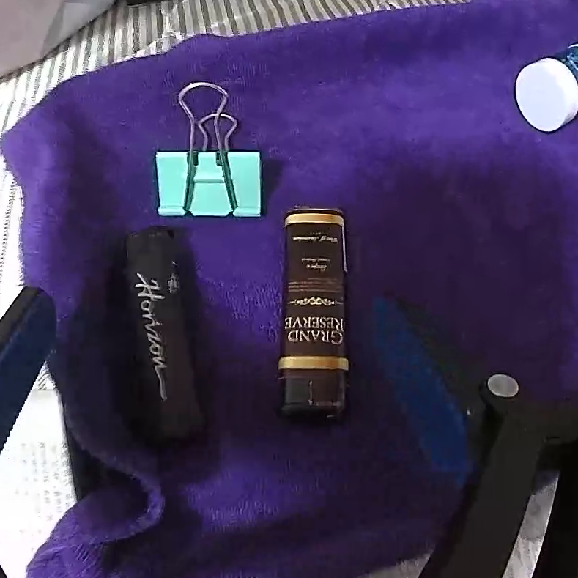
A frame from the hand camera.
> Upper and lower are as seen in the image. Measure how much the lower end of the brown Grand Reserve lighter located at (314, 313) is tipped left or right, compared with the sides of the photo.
1° left
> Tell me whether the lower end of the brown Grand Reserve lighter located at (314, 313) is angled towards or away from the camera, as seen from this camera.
towards
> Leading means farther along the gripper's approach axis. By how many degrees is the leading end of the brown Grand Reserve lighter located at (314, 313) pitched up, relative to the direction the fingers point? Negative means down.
37
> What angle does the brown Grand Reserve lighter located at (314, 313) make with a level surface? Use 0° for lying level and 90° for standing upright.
0°
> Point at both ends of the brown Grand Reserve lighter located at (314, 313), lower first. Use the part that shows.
(311, 418) and (313, 208)
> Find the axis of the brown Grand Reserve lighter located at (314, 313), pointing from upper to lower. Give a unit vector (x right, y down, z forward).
[-0.02, 0.92, -0.39]
